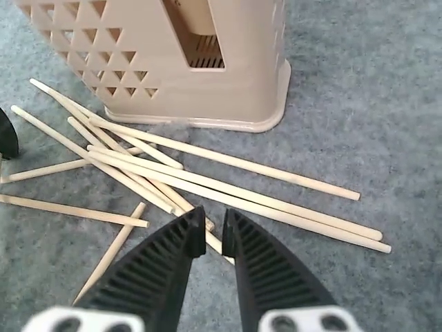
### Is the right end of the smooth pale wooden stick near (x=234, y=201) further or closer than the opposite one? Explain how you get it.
Ends: right (x=390, y=251); left (x=88, y=154)
Axis, left to right (right, down, forward): x=0.91, y=0.26, z=-0.33
Result: Closer

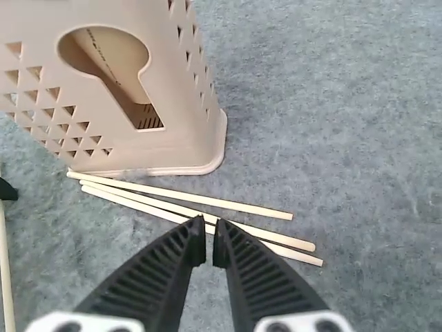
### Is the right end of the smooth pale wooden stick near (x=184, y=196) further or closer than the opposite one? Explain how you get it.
Ends: right (x=292, y=217); left (x=66, y=174)
Axis, left to right (right, down, forward): x=0.94, y=0.15, z=-0.31
Result: Closer

